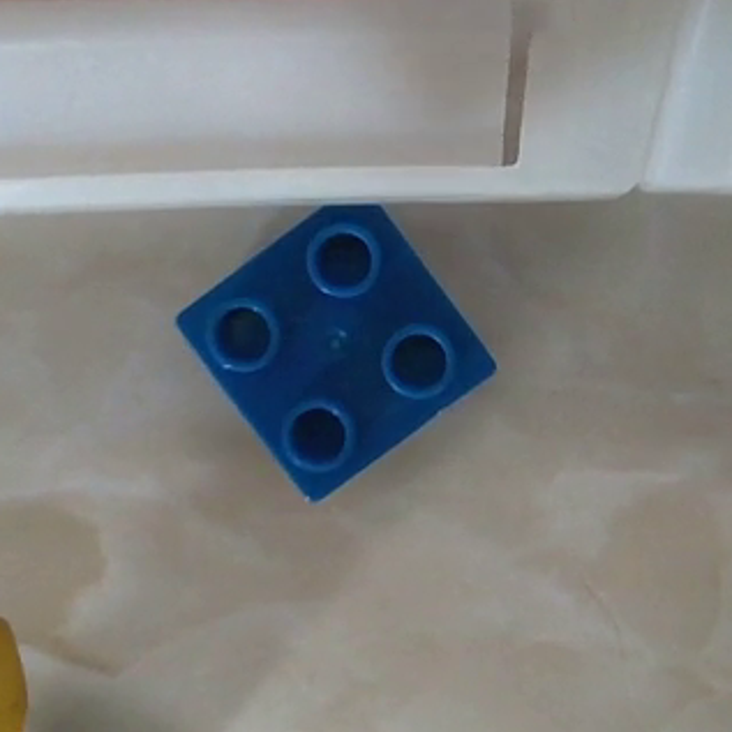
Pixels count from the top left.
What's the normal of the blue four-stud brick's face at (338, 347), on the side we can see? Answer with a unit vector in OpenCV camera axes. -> x=-0.09, y=0.09, z=-0.99
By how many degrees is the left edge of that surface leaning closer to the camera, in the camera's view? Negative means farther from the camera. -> -7
